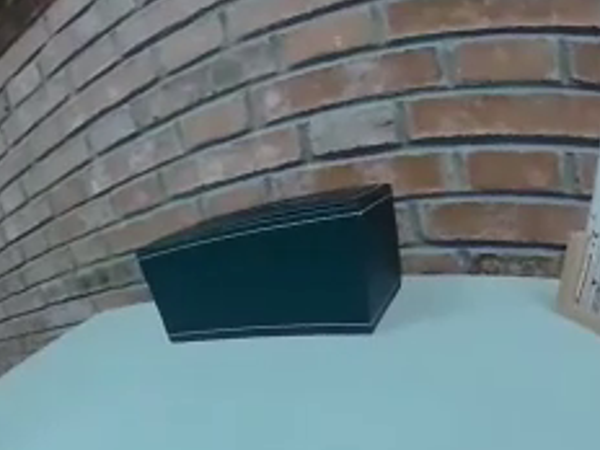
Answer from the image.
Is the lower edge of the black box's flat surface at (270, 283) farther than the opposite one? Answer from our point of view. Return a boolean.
true

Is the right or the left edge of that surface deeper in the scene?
the left edge

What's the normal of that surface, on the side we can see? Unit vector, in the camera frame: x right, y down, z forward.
[-0.37, 0.23, -0.90]

